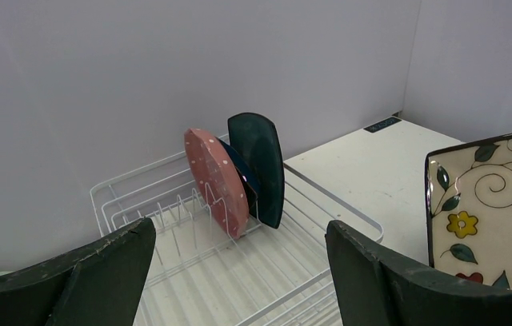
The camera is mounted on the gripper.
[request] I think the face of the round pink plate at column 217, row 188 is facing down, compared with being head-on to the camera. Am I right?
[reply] yes
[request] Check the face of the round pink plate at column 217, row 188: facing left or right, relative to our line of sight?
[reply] left
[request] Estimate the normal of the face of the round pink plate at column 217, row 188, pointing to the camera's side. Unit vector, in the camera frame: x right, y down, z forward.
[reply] [-0.86, 0.33, -0.39]
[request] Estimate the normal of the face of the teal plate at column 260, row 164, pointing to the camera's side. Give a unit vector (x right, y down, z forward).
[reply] [-0.90, 0.17, -0.41]
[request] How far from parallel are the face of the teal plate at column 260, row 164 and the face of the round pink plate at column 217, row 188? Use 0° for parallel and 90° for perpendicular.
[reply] 9°
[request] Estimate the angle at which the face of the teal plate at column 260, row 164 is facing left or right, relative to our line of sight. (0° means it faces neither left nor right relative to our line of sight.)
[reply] 65° left
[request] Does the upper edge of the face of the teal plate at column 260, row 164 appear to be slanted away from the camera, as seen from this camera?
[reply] no
